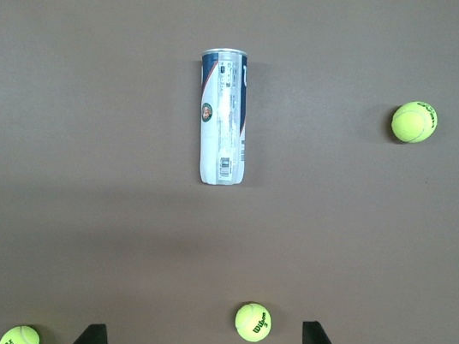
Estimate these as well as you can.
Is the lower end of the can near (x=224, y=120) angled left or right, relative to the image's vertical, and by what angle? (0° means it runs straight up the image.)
Left by 2°
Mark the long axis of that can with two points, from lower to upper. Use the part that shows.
(x=222, y=185) and (x=226, y=48)
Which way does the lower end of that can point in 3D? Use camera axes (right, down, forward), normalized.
(-0.03, 0.99, 0.11)
